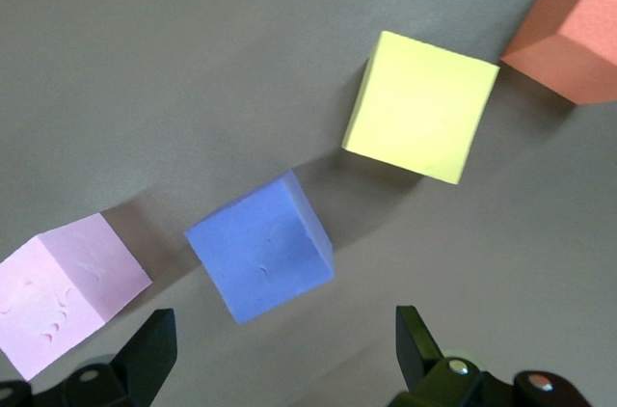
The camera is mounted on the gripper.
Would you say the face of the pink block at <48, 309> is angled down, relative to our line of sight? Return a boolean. True
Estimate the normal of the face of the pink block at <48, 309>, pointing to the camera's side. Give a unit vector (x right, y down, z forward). (-0.04, 0.18, -0.98)
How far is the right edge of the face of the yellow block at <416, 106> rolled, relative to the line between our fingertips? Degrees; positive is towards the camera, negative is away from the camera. 4
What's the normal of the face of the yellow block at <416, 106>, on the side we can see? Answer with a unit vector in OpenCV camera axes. (-0.07, 0.18, -0.98)
